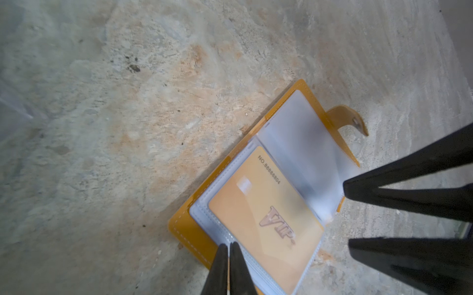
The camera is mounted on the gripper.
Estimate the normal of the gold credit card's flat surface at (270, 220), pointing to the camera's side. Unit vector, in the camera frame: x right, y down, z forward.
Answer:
[0.43, -0.17, -0.89]
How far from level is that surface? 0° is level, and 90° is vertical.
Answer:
1 deg
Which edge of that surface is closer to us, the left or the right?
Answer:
Left
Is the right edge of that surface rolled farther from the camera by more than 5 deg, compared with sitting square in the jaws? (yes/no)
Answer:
Yes
